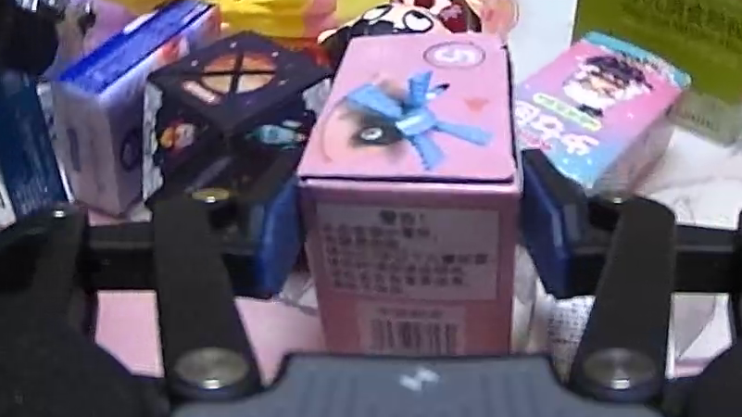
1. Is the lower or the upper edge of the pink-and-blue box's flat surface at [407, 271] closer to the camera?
Upper.
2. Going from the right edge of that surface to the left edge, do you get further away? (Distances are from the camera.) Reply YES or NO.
YES
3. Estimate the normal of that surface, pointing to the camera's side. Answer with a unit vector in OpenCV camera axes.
x=-0.18, y=0.60, z=-0.78
